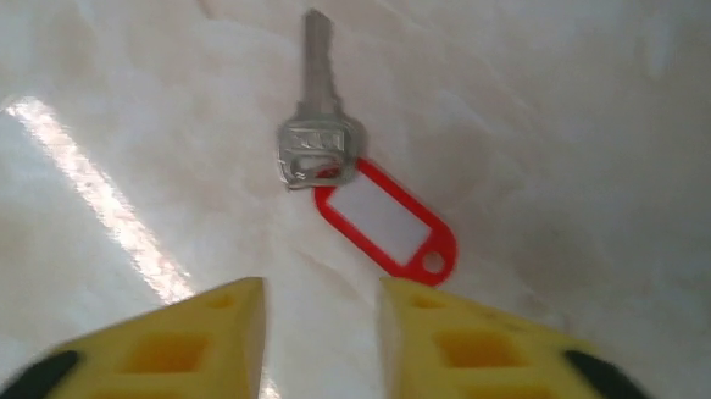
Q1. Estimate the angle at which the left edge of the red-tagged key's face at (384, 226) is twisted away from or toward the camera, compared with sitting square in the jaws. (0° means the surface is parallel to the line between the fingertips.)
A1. away by 7°

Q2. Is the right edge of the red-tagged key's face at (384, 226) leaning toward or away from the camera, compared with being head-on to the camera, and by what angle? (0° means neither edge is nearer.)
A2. 0°

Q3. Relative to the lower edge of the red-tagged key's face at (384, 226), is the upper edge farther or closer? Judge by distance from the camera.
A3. closer

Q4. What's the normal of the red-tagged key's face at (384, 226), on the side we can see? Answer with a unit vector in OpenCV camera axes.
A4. [-0.05, 0.16, -0.99]

